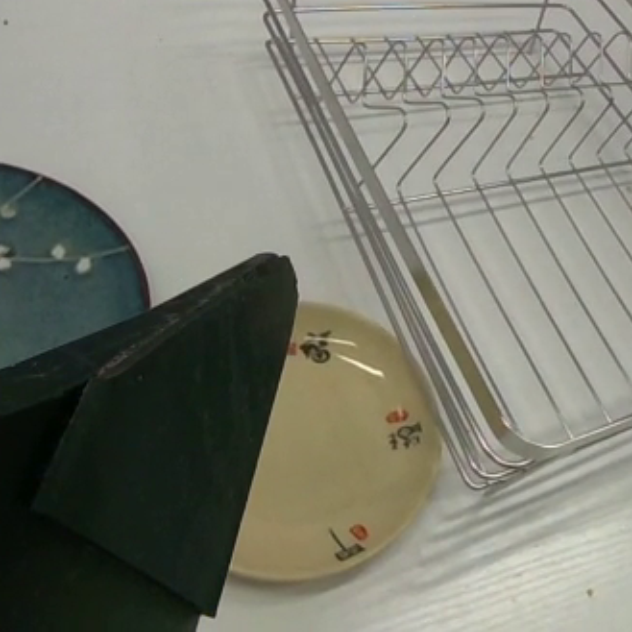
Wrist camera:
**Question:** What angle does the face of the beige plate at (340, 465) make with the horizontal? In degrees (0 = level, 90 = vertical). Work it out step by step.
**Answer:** Normal (right, down, forward): [0.14, -0.52, -0.84]
Up: [0.15, -0.52, -0.84]
Result: 1 degree

